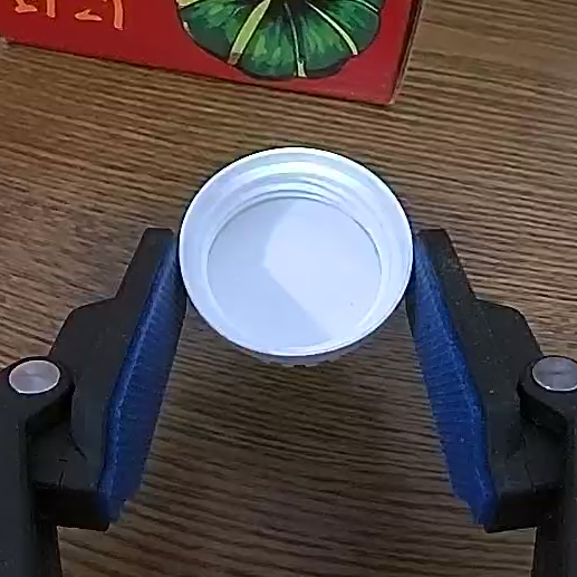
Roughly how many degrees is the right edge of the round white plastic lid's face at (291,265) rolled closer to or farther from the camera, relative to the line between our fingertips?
2 degrees farther

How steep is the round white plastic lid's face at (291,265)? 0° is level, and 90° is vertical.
7 degrees

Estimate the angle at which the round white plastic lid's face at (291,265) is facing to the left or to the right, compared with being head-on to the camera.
2 degrees right

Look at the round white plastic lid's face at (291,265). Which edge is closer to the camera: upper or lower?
lower

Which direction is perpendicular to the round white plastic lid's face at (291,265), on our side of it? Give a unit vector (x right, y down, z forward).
(0.04, -0.38, -0.92)

